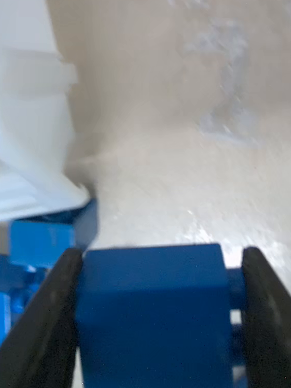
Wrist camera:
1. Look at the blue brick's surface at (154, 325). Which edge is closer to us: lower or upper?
upper
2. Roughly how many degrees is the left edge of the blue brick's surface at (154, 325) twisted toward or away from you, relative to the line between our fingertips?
0 degrees
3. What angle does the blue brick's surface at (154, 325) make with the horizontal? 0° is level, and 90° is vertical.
10 degrees
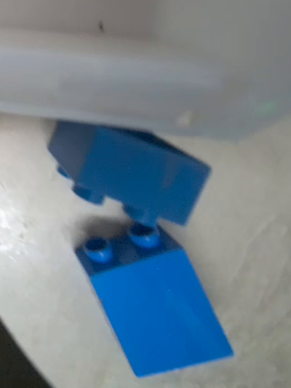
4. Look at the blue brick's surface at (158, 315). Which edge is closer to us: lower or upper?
upper
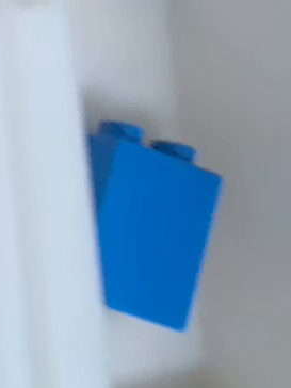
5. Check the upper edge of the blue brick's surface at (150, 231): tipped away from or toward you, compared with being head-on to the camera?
toward
